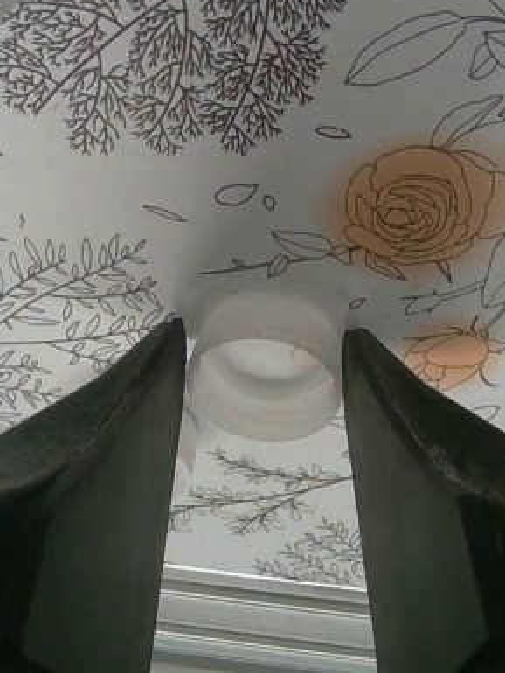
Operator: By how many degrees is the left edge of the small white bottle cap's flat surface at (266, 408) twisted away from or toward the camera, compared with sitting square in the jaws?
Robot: away by 7°
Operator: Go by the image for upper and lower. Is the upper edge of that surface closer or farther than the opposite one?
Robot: closer
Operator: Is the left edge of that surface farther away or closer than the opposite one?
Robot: farther away
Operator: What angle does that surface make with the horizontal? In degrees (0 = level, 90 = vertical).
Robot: 8°
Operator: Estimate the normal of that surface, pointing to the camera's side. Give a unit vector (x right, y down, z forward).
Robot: [-0.14, 0.58, -0.80]
